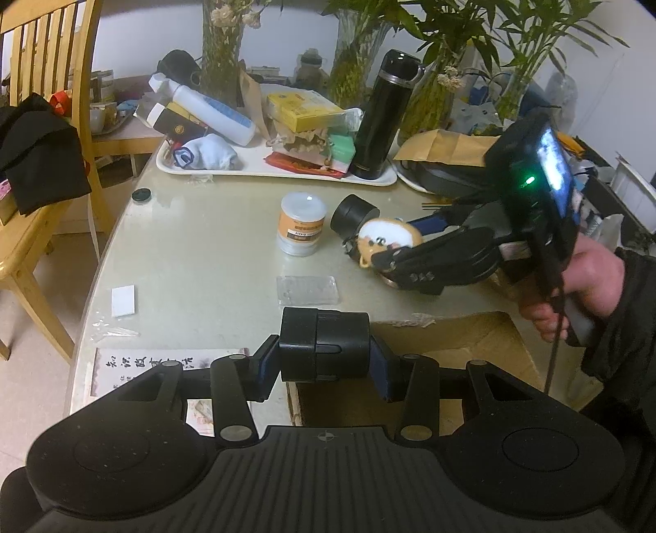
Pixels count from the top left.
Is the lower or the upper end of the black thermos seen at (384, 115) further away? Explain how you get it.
Ends: lower (364, 179); upper (404, 52)
Axis, upper to lower (right, down, forward): x=-0.19, y=0.65, z=0.74
Result: The lower end
